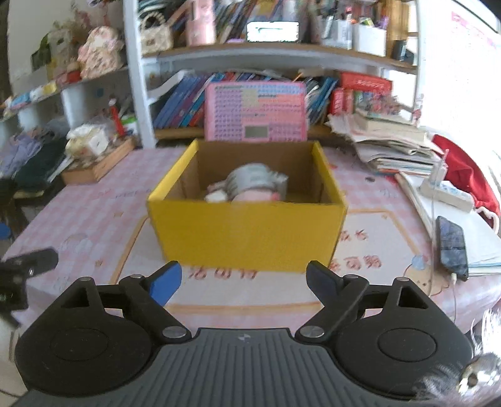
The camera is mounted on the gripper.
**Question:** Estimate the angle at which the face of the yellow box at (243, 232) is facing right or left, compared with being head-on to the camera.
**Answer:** left by 8 deg

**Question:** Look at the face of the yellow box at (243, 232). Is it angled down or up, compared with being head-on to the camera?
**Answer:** down

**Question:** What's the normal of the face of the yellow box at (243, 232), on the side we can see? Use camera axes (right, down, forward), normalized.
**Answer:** (-0.08, 0.58, -0.81)

